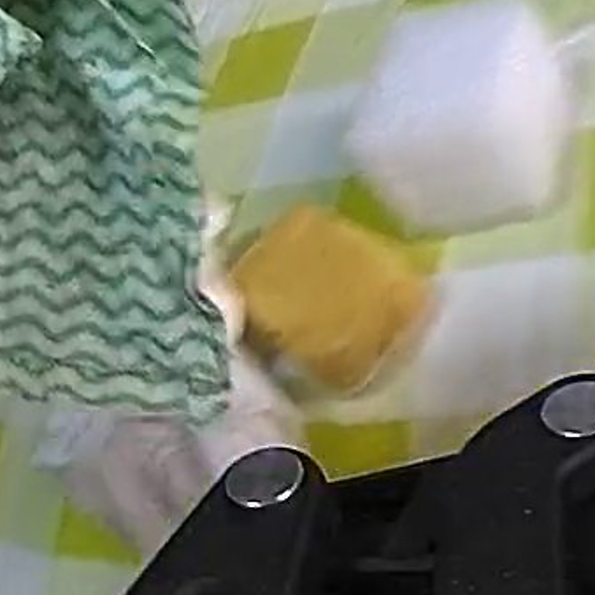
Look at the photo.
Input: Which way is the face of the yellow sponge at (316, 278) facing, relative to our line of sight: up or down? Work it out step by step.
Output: Normal (right, down, forward): (-0.57, -0.53, -0.63)
Result: Up
